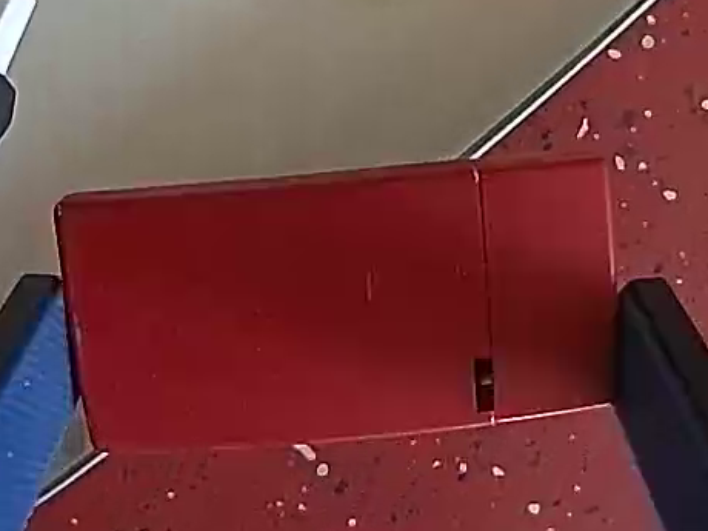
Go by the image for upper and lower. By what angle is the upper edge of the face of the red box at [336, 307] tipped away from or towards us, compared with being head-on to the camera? 13° towards
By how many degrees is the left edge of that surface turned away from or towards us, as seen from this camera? 1° towards
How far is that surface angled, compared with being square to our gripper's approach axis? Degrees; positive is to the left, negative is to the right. -1
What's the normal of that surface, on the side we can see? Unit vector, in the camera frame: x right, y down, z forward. x=0.03, y=0.19, z=-0.98
